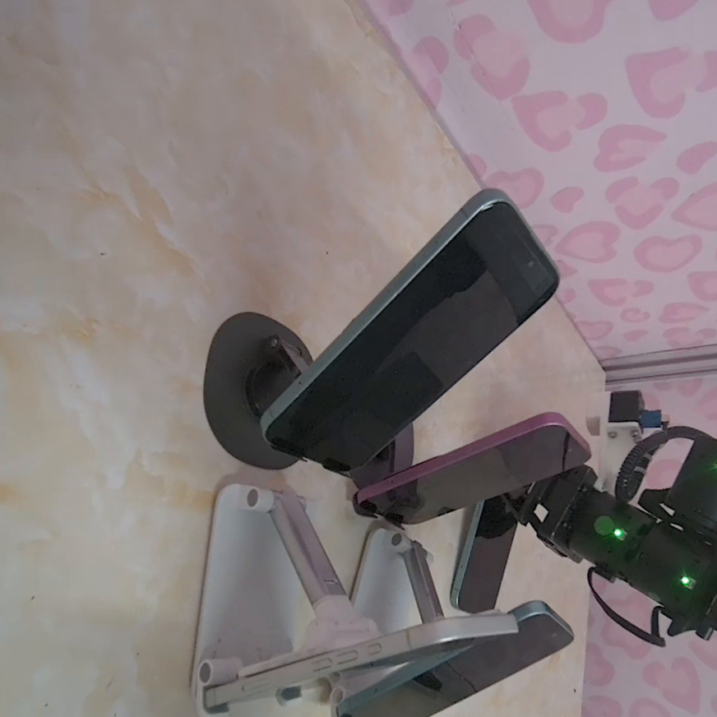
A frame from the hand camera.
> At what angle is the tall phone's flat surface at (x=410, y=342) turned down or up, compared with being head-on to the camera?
down by 45 deg
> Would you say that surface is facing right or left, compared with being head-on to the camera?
right
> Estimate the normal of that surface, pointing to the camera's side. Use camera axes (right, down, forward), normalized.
[0.31, 0.67, -0.67]
